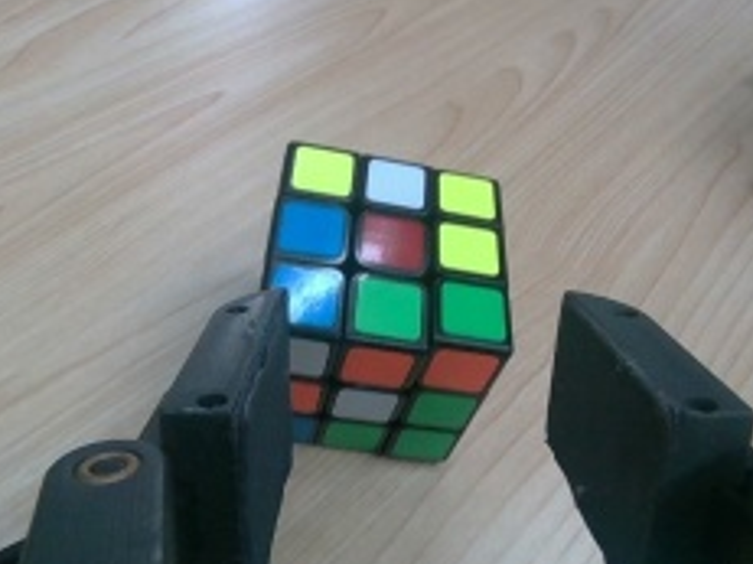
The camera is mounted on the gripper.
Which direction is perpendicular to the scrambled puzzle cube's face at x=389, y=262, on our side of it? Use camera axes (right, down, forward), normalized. (0.18, -0.59, -0.79)
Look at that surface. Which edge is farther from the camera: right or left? the right edge
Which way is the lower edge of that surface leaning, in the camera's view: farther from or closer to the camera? closer
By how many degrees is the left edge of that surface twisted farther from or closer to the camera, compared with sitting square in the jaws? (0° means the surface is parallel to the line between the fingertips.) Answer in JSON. {"direction": "closer", "degrees": 9}
